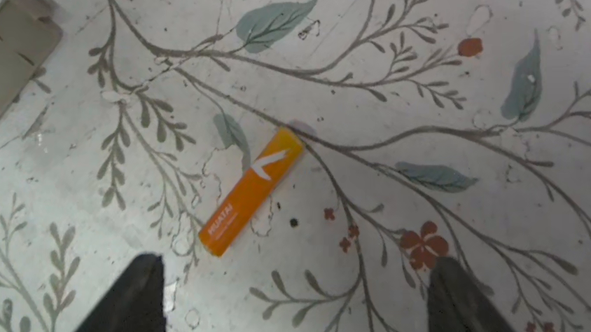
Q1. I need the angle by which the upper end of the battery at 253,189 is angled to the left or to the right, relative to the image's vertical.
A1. 38° right.

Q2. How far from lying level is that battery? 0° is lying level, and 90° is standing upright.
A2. 1°.

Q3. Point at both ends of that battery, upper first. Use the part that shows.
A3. 296,134 and 207,248

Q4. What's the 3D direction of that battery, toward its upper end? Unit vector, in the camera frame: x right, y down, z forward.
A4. x=0.65, y=-0.76, z=-0.06

